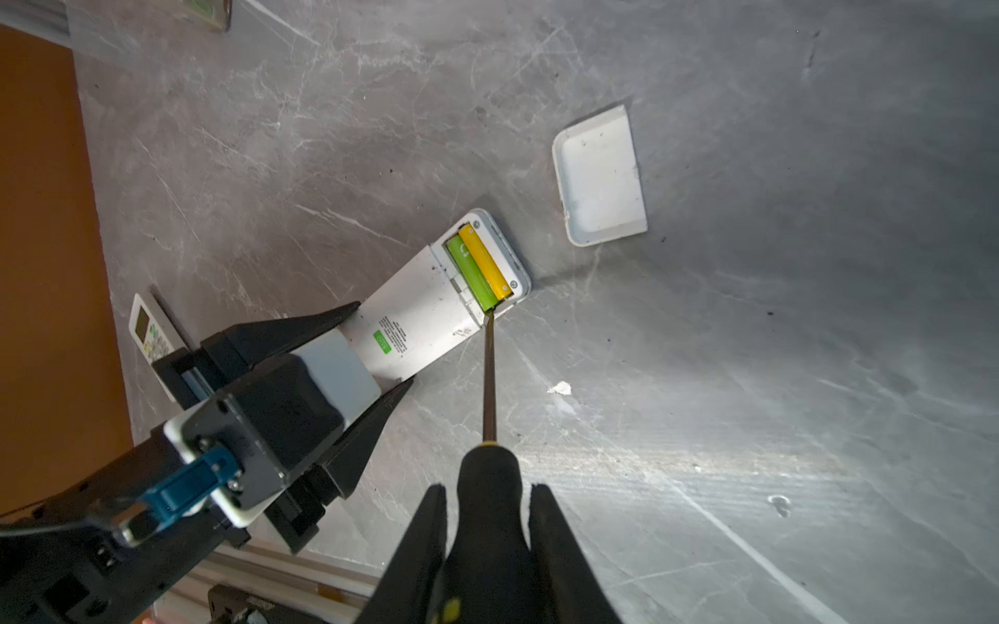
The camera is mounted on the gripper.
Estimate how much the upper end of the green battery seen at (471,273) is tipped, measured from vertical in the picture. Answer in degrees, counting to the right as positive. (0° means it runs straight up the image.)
-32

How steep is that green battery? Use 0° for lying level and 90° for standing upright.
10°.

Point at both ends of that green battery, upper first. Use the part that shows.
(449,238) and (492,307)

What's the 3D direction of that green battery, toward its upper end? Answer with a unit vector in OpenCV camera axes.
(-0.56, -0.83, 0.00)

